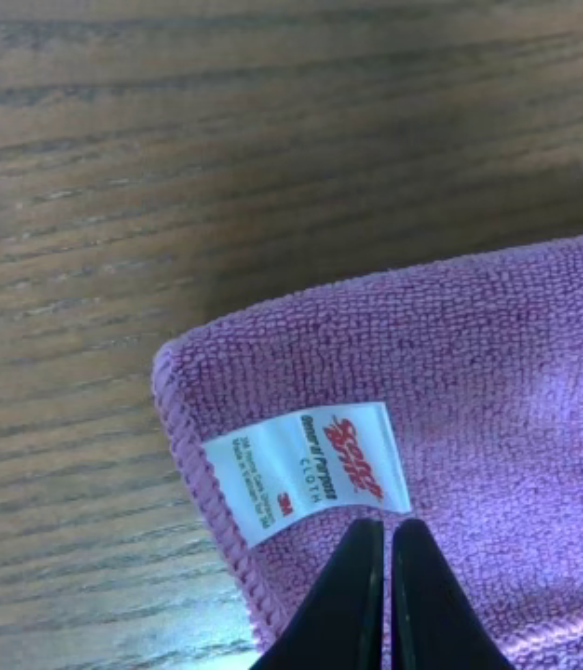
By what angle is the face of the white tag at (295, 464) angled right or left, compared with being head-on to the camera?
3 degrees right
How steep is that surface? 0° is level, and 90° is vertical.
8 degrees
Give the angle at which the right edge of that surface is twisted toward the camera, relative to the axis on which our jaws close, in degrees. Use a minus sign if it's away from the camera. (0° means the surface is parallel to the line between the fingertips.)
-11
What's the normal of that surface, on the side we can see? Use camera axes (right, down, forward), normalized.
(0.04, -0.09, -0.99)
